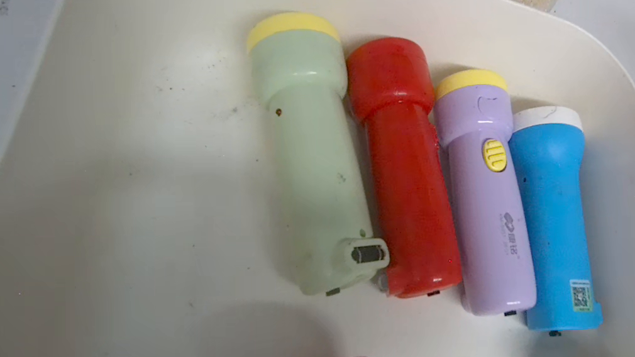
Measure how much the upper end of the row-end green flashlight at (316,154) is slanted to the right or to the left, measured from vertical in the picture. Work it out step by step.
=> Ends: upper (292,12); lower (339,291)
Result: to the left by 10 degrees
